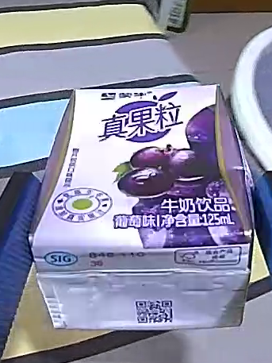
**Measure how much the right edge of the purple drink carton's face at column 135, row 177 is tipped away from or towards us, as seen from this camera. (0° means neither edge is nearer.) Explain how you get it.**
Normal (right, down, forward): [-0.04, -0.74, -0.67]
Result: towards us by 3°

